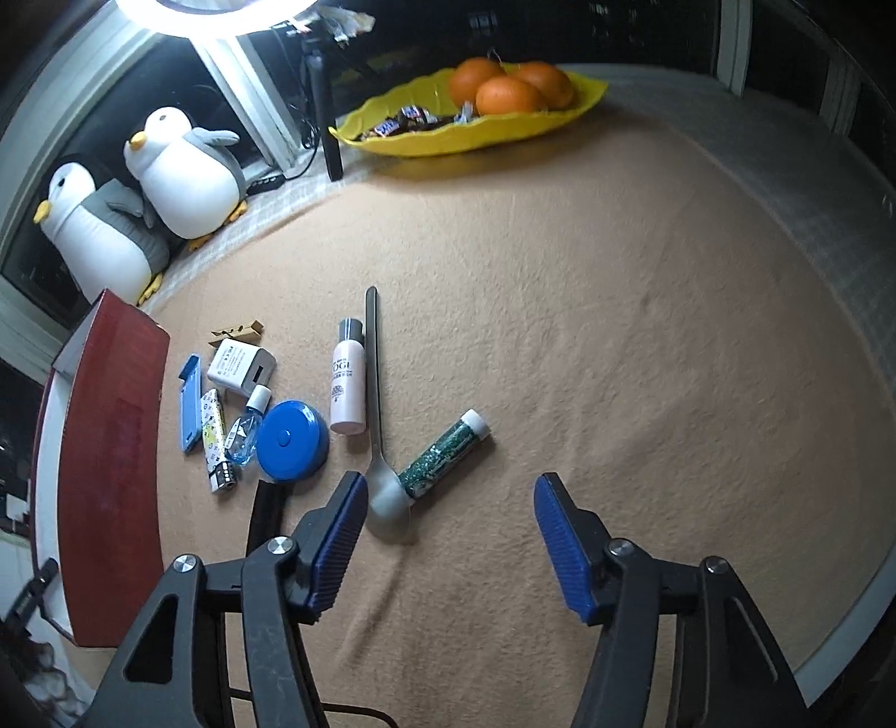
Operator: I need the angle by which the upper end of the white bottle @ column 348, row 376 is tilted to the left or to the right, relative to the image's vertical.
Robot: 4° right.
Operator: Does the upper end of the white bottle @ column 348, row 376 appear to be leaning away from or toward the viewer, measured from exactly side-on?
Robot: Away.
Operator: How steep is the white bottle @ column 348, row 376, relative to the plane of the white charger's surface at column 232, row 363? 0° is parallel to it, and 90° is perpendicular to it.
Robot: 5°.
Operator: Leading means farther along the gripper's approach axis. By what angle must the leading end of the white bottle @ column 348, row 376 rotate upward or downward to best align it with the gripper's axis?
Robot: Turn it 47° down.
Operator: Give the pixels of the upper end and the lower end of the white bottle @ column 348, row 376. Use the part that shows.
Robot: column 354, row 317 and column 345, row 435
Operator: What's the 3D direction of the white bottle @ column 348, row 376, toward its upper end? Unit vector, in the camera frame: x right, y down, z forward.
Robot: (-0.08, -0.84, 0.54)
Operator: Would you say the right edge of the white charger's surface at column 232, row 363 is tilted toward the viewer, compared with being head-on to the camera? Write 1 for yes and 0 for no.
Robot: 1
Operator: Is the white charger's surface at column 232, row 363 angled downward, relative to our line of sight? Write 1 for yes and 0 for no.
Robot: 0
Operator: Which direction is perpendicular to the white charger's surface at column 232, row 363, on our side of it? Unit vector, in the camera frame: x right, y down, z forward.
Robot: (-0.19, -0.43, -0.88)
